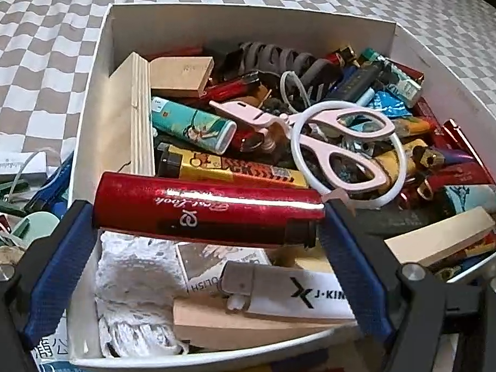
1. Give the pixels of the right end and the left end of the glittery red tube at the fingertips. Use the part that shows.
(323, 223) and (94, 196)
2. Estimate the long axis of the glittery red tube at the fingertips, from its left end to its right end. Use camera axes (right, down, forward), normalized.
x=0.99, y=0.10, z=0.05
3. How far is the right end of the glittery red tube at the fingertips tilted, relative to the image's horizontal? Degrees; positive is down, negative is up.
7
